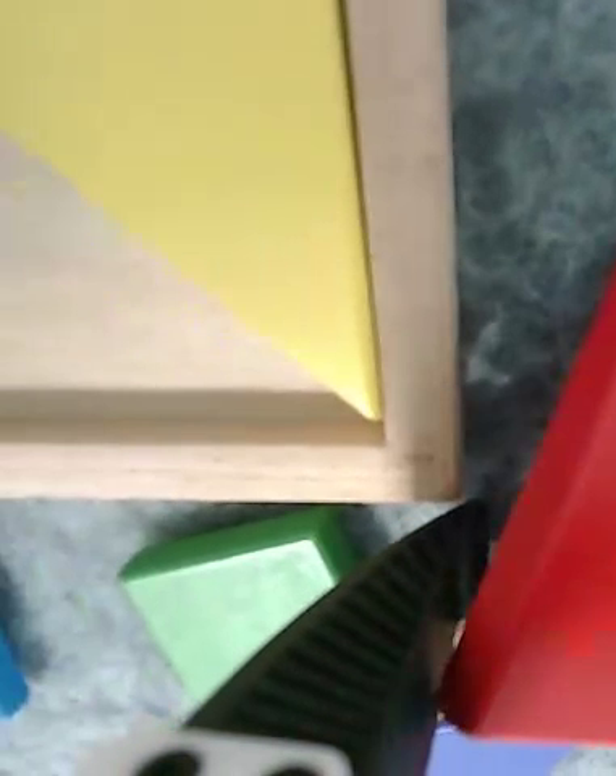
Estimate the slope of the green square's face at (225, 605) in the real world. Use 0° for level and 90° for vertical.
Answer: 1 degree.
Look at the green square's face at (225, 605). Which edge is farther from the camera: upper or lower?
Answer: The lower edge.
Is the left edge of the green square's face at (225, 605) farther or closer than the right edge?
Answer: Farther.
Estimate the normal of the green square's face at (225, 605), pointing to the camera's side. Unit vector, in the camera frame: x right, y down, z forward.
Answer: [-0.29, 0.40, -0.87]
